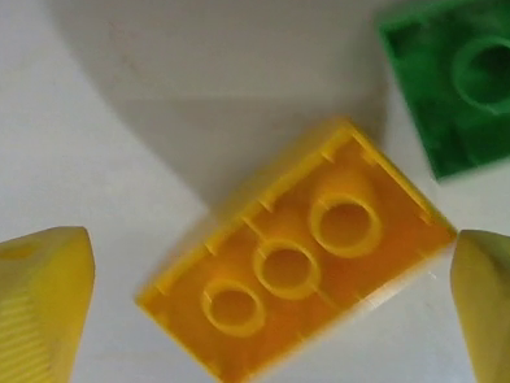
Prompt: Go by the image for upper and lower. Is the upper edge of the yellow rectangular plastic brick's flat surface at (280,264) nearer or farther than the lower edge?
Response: Nearer.

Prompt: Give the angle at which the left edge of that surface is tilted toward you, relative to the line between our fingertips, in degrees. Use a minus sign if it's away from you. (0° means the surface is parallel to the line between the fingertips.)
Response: -9

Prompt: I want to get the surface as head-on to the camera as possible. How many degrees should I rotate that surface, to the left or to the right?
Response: Turn it 10 degrees to the right.

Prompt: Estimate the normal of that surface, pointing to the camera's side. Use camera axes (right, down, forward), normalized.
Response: [-0.19, 0.43, -0.88]

